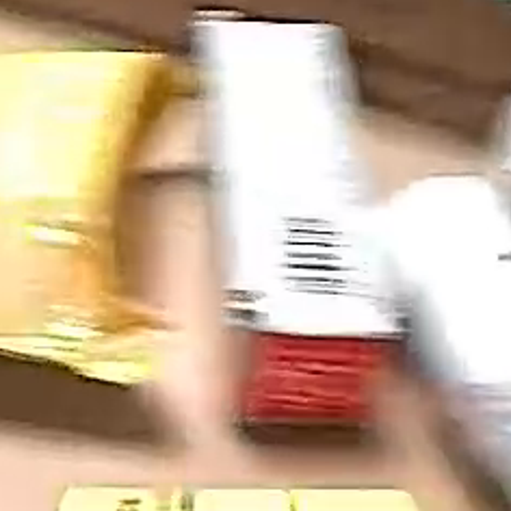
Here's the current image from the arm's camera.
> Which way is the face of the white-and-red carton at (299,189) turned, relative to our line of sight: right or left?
Right
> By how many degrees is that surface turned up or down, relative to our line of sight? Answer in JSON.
{"direction": "up", "degrees": 48}
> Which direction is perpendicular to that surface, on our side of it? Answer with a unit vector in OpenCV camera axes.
x=0.14, y=-0.70, z=-0.71
